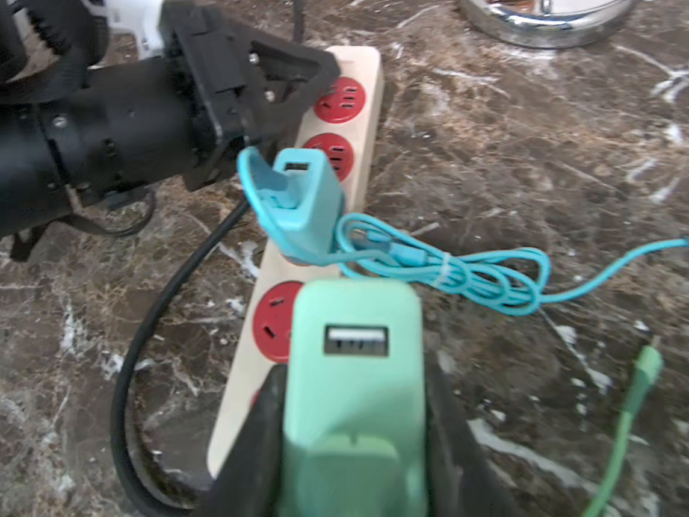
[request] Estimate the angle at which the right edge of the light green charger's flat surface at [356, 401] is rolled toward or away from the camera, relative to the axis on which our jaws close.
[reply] 0 degrees
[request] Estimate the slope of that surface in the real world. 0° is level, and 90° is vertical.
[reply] 16 degrees
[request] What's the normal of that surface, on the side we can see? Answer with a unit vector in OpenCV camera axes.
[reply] (-0.02, -0.11, -0.99)
